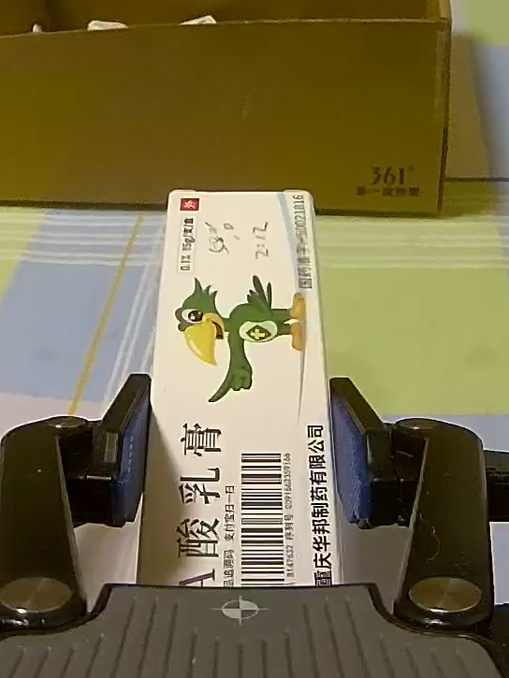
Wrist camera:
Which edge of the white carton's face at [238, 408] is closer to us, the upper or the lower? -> lower
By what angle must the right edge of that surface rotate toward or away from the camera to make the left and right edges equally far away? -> turn it away from the camera by 1°
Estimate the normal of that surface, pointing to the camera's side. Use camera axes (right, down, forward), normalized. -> x=0.00, y=-0.53, z=-0.85
